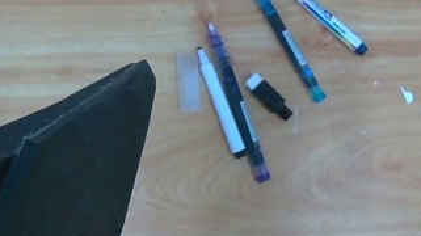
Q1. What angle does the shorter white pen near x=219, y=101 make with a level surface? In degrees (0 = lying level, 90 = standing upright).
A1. 2°

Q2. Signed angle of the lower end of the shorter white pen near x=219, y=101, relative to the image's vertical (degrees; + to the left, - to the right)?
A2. -21

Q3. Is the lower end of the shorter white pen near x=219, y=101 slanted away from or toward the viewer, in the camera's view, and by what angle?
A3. 6° toward

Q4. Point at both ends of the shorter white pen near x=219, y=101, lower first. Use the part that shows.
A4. x=240, y=157 and x=199, y=47

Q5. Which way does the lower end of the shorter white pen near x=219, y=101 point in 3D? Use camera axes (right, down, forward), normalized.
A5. x=0.36, y=0.93, z=-0.08

